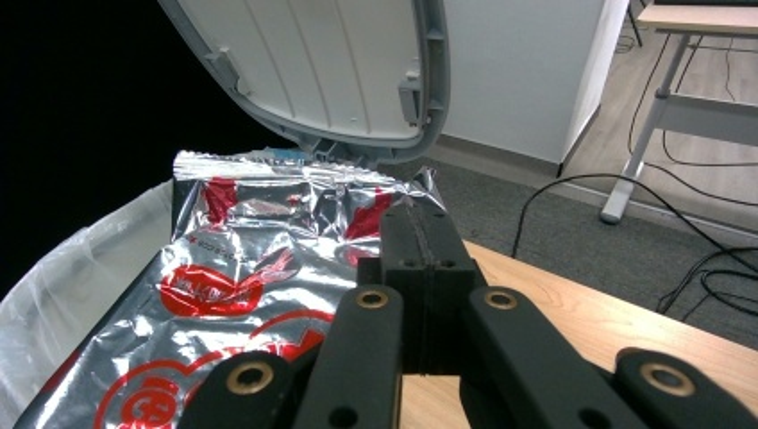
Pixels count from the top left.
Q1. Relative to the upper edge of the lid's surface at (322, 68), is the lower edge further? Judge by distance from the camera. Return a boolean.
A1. true

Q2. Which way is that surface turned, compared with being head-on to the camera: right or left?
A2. left

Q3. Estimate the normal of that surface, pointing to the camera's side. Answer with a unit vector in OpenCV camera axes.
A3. (-0.48, 0.73, -0.48)

